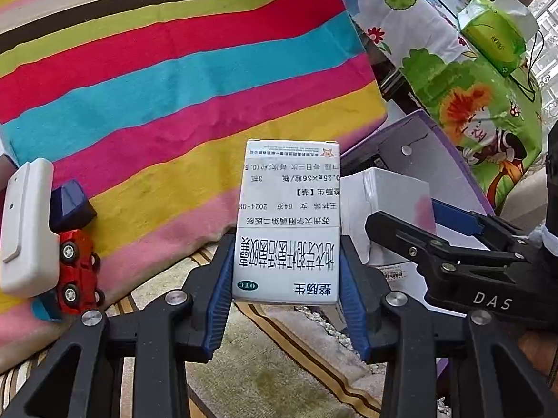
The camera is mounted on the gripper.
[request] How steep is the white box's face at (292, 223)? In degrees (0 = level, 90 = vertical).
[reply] 23°
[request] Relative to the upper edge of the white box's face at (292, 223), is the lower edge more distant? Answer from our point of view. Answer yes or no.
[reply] no
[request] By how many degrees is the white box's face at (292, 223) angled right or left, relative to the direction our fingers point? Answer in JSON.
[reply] {"direction": "left", "degrees": 2}
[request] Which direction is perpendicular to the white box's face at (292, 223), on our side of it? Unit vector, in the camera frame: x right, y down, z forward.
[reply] x=-0.03, y=-0.27, z=-0.96
